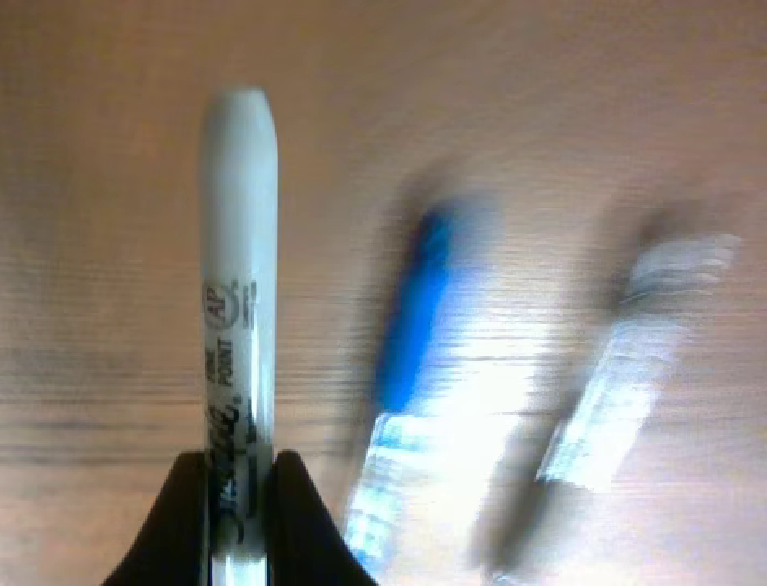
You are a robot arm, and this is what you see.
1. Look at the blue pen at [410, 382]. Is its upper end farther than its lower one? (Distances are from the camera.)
No
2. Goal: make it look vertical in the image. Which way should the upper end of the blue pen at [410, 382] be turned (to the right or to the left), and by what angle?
Turn it 15 degrees left
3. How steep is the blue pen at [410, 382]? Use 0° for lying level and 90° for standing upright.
2 degrees
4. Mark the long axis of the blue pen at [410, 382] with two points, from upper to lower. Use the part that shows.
[459, 202] and [358, 570]
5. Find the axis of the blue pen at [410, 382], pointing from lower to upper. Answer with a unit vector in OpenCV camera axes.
(0.19, -0.89, -0.41)
